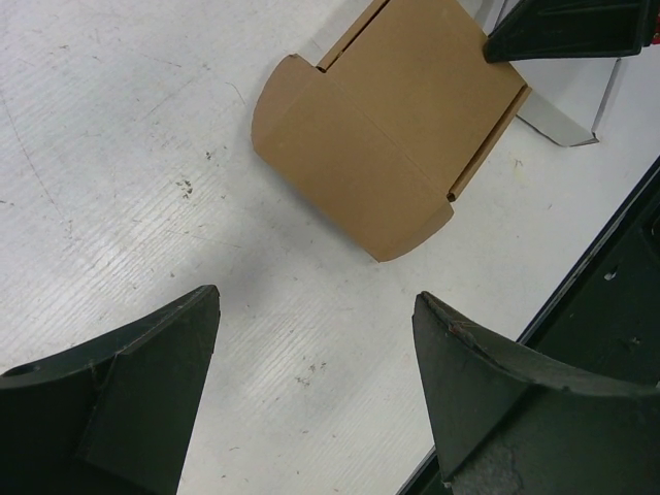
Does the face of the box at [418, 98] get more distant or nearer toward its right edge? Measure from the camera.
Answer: more distant
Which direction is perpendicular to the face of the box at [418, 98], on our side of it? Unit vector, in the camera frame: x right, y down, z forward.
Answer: (0.26, 0.00, -0.97)
